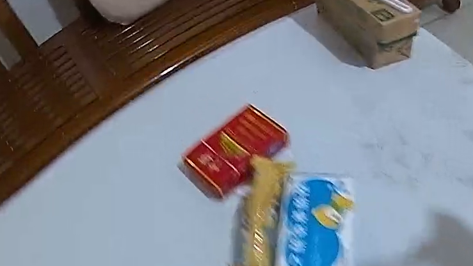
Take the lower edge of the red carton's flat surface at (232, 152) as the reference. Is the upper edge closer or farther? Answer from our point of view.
Farther
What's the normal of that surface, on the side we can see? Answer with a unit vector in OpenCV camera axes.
(-0.19, -0.60, -0.78)
